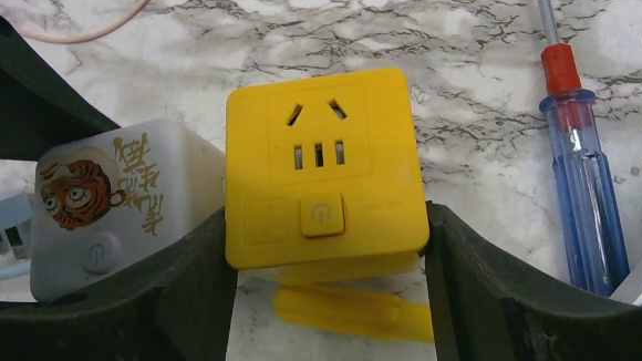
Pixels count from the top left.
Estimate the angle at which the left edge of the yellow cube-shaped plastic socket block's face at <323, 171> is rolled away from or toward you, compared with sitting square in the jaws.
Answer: Away by 6 deg
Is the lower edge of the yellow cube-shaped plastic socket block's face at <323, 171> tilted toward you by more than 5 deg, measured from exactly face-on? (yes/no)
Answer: Yes
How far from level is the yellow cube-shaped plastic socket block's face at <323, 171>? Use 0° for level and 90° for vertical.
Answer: 4 deg
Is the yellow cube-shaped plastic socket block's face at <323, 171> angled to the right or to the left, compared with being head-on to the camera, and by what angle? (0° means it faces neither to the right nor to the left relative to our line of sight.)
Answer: Left by 12 deg
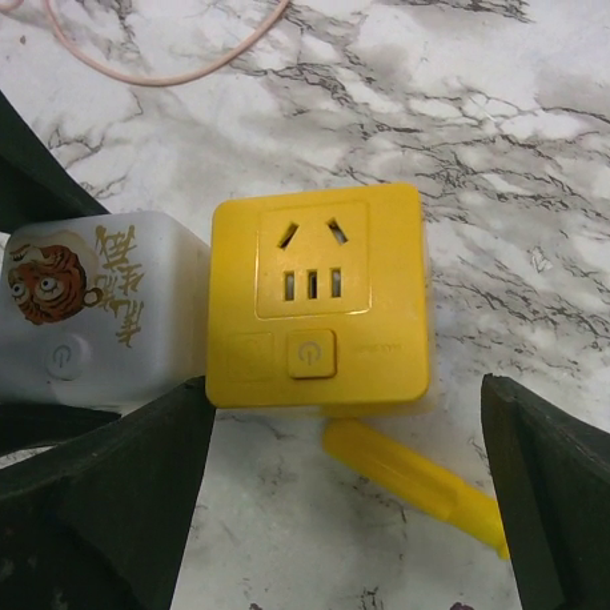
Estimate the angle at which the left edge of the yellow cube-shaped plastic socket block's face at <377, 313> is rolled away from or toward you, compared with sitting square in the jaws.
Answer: Away by 9 deg
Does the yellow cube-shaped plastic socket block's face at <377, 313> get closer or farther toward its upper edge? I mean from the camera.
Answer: Farther
